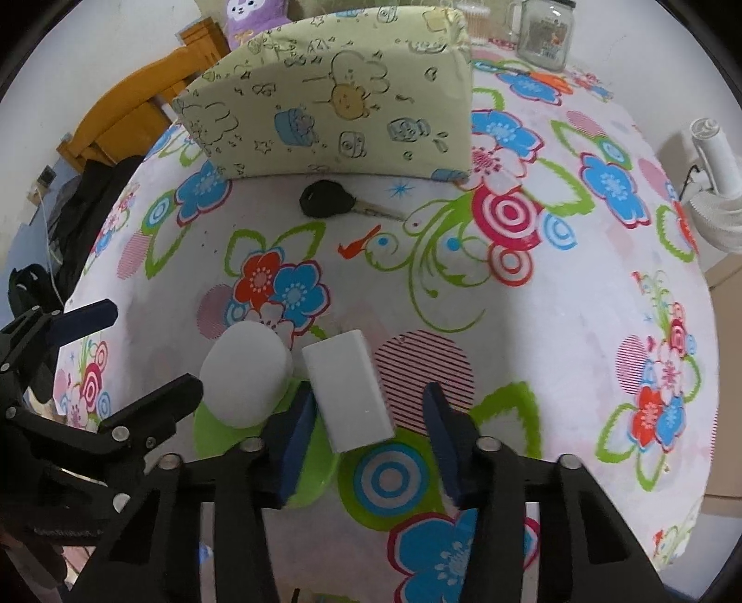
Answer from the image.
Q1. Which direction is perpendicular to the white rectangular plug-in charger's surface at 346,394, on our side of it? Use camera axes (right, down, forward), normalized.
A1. [-0.11, -0.36, -0.93]

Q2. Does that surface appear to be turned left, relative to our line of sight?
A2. yes

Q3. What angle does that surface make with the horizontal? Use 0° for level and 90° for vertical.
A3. 2°

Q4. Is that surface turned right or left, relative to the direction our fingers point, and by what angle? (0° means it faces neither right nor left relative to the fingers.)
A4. left by 8°

